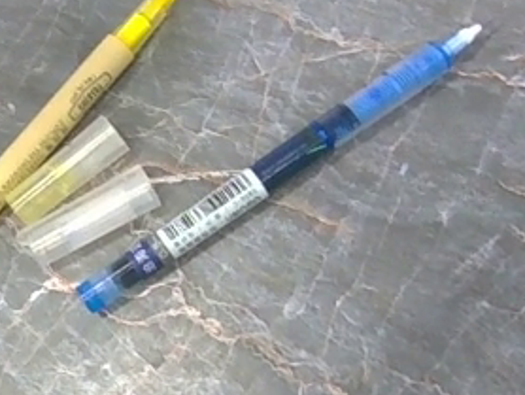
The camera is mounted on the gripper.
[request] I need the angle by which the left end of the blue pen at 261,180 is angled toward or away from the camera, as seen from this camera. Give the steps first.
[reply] Ends: left 83,302; right 481,28
Axis, right to left (right, down, forward): (-0.81, 0.57, -0.11)
Result: 7 deg toward the camera
